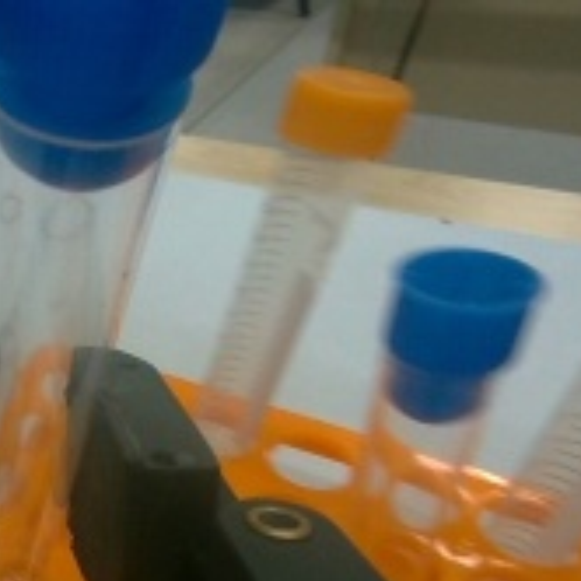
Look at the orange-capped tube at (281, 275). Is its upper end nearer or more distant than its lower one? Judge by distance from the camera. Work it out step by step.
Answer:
Ends: upper (360, 71); lower (212, 453)
Axis, lower to upper (right, down, forward): (0.29, -0.83, -0.48)
Result: Nearer.
